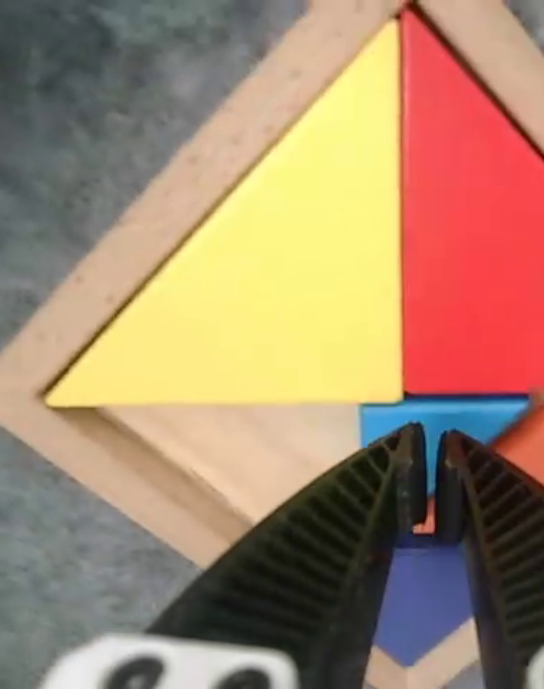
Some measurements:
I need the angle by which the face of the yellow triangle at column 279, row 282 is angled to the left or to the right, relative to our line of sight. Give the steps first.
Normal (right, down, forward): x=-0.20, y=0.36, z=-0.91
Result: 12 deg left
